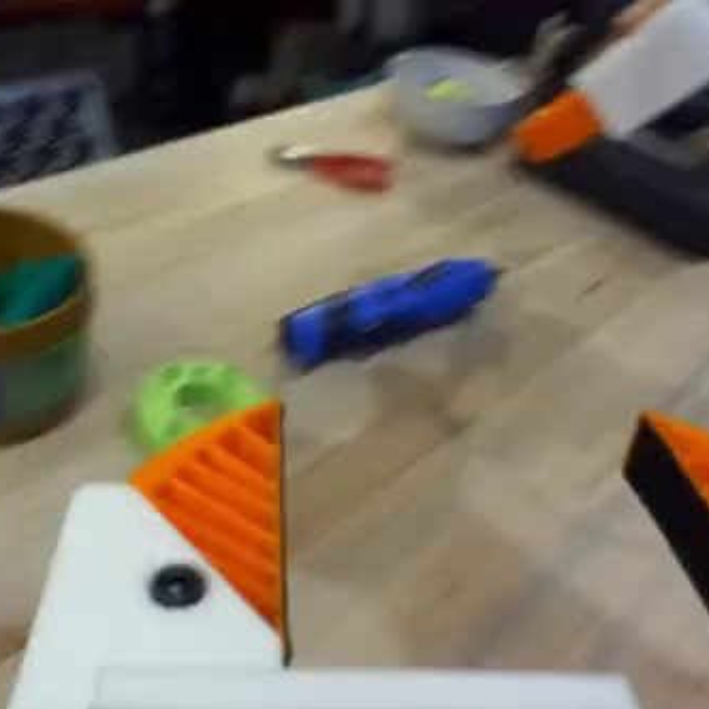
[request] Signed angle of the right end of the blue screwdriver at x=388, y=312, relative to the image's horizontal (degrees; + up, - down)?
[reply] 18
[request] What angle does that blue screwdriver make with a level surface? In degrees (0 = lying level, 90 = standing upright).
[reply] 3 degrees.
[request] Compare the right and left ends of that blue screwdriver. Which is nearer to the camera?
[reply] Left.
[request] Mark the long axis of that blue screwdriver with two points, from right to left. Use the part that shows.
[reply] x=501, y=274 and x=281, y=347
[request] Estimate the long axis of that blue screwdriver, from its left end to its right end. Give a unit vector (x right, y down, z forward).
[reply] (0.81, -0.28, 0.52)
